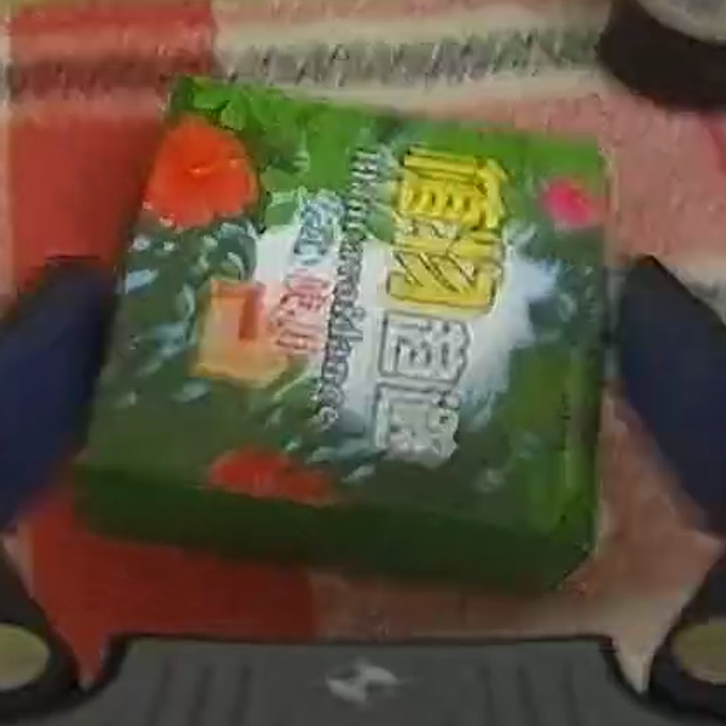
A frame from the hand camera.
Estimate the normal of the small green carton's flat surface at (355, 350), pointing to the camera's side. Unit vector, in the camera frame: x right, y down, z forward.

x=0.12, y=-0.43, z=-0.89

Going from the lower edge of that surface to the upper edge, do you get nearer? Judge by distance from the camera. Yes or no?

no

